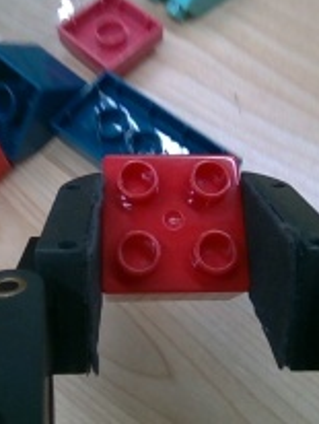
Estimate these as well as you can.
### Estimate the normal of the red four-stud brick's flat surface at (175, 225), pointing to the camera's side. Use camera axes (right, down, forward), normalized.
(0.06, -0.28, -0.96)

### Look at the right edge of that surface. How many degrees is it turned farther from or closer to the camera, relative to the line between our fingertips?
0°

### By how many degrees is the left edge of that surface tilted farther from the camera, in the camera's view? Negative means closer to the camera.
-5

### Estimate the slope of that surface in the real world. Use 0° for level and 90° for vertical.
4°

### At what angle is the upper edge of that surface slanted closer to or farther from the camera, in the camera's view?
Farther by 15°

